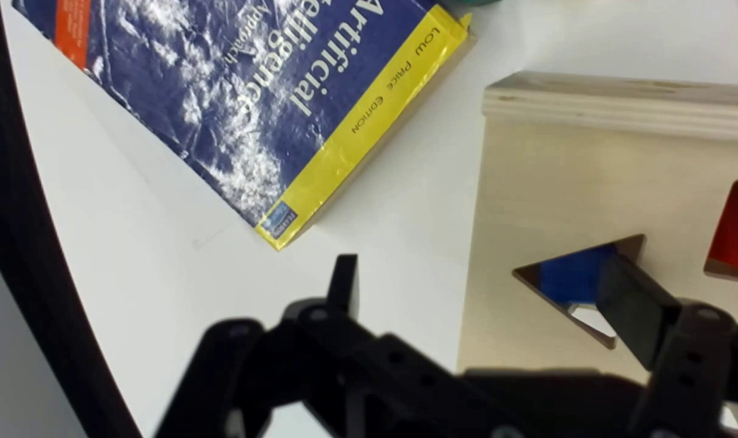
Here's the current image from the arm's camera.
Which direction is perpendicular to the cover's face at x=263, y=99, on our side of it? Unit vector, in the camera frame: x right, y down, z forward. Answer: x=-0.33, y=0.32, z=-0.89
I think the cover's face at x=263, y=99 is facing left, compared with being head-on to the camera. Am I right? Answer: yes
